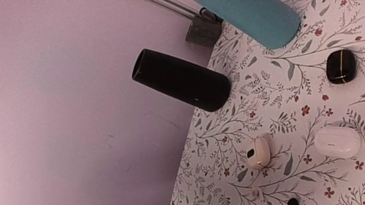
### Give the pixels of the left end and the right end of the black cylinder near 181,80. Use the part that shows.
135,62 and 226,100

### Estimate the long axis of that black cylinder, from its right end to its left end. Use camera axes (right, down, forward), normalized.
(-0.88, -0.34, -0.32)

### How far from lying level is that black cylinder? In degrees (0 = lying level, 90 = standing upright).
88 deg

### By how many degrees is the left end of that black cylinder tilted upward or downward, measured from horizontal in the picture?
Upward by 22 deg

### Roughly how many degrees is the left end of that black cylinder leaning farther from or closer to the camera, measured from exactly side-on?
Closer to the camera by 17 deg

